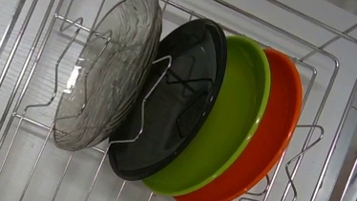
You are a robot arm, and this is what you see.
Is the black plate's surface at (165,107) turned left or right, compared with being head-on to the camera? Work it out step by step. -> Normal (right, down, forward): [-0.71, -0.47, -0.53]
Result: Left
